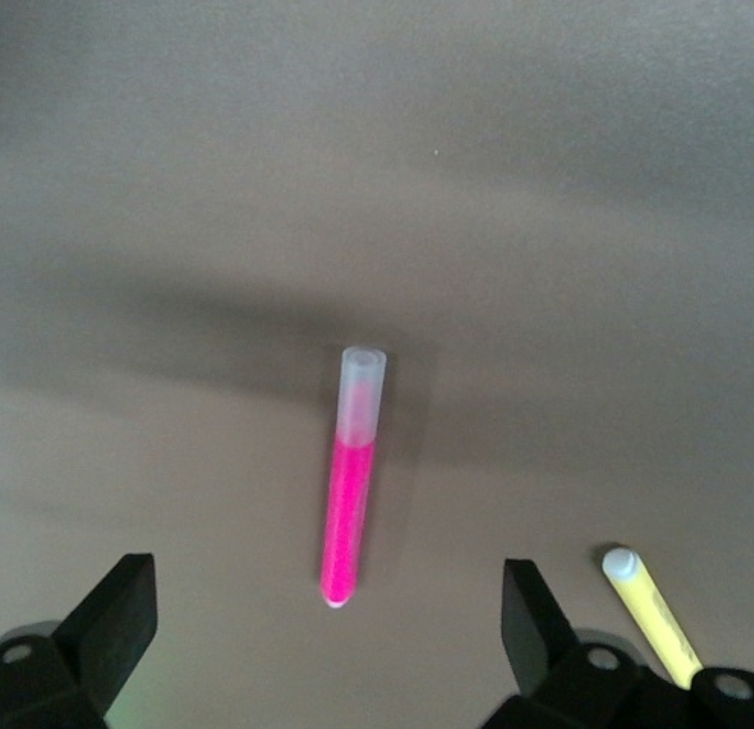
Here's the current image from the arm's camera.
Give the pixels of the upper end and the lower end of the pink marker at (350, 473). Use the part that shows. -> (363, 347) and (337, 607)
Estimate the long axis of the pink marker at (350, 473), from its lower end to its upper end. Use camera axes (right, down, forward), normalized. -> [0.10, -0.85, -0.51]
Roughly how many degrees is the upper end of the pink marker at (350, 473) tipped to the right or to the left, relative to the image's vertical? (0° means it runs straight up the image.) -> To the right by 6°
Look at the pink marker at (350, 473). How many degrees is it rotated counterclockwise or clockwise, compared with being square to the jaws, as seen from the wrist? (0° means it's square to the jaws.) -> Clockwise by 7°
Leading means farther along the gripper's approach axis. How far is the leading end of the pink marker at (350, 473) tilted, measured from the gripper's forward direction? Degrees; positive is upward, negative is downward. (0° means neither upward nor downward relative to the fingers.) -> -63
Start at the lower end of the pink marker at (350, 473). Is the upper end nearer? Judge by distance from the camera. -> Yes
